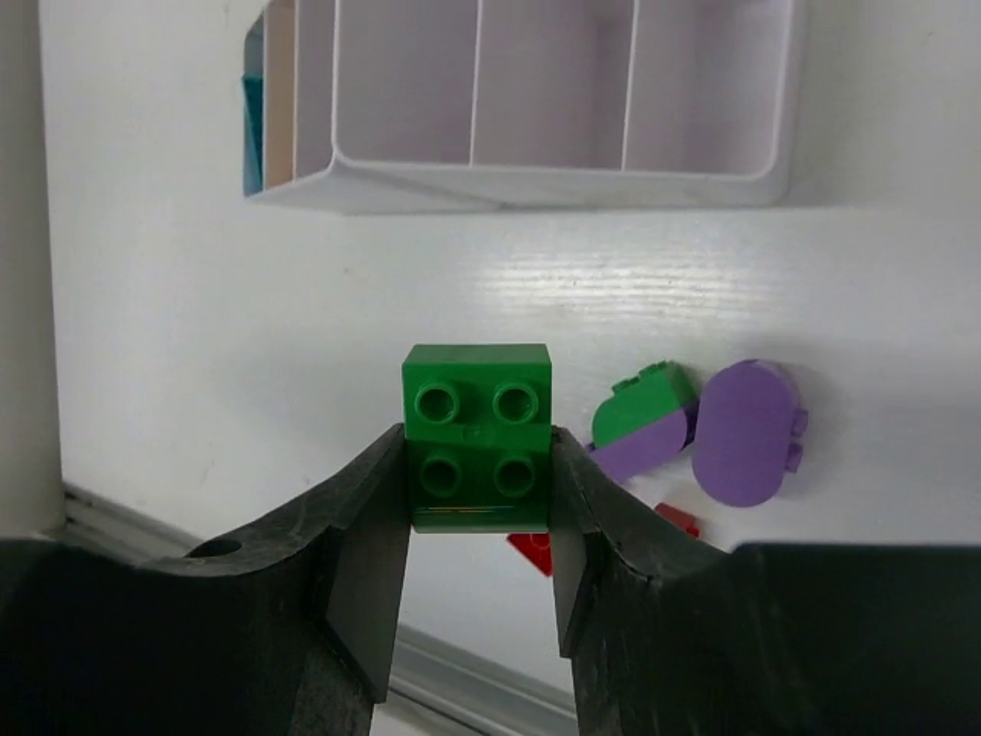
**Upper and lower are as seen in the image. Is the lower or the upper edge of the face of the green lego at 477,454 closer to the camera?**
the upper edge

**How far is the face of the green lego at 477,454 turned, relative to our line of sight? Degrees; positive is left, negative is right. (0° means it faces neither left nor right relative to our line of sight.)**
4

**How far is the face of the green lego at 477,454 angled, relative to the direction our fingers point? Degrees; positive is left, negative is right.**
1

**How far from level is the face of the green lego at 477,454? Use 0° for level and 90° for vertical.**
30 deg

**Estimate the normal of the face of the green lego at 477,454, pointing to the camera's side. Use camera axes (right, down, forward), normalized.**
x=-0.04, y=0.22, z=-0.97

